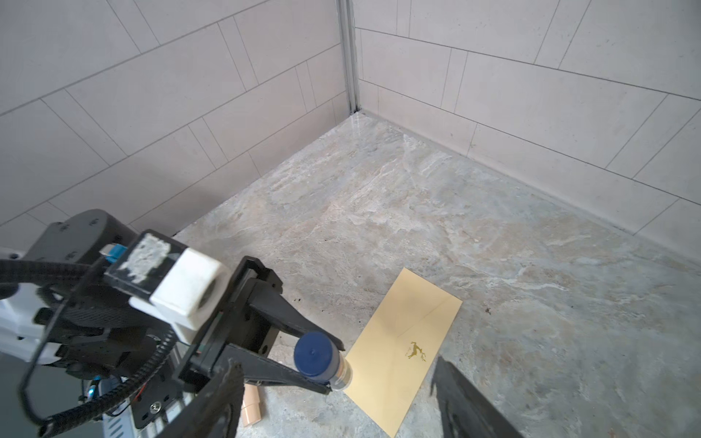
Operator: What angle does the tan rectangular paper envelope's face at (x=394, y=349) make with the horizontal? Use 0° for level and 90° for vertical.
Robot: 1 degree
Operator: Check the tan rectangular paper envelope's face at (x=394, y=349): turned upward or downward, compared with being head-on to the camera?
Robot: up
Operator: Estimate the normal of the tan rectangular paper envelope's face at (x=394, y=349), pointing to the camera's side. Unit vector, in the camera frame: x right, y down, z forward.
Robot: (-0.12, -0.62, -0.77)
